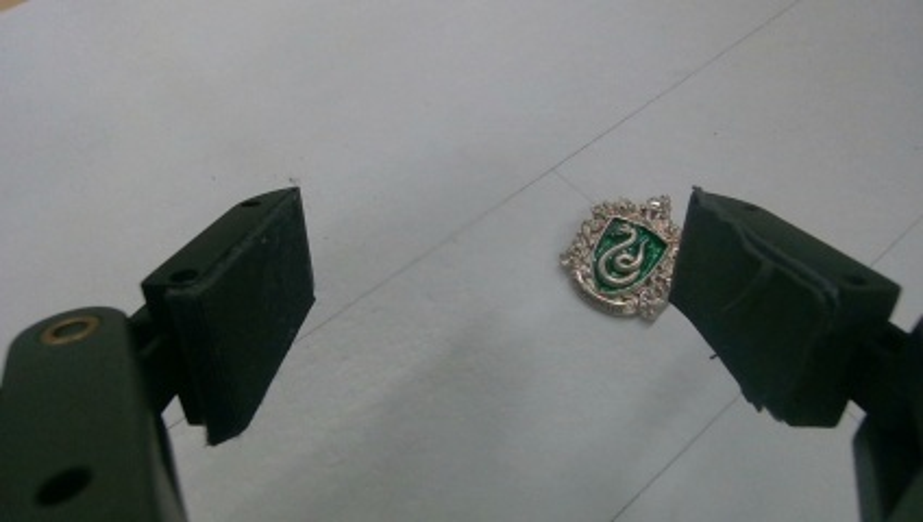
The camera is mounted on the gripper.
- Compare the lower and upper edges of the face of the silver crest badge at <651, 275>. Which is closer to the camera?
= The lower edge.
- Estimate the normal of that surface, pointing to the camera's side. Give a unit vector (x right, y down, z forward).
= x=-0.26, y=-0.17, z=-0.95
